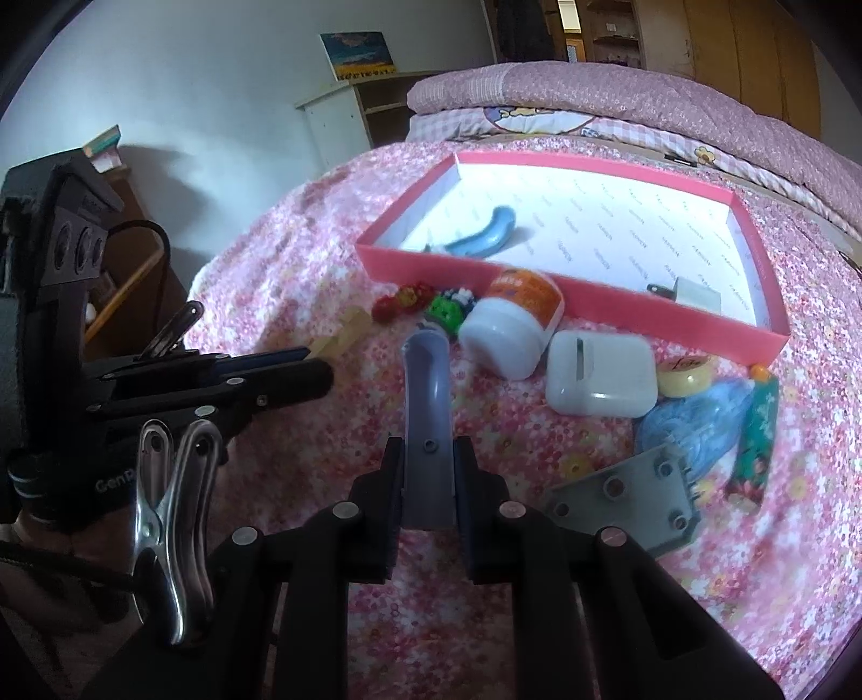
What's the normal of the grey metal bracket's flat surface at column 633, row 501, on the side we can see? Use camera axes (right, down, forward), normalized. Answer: (-0.39, -0.49, -0.77)
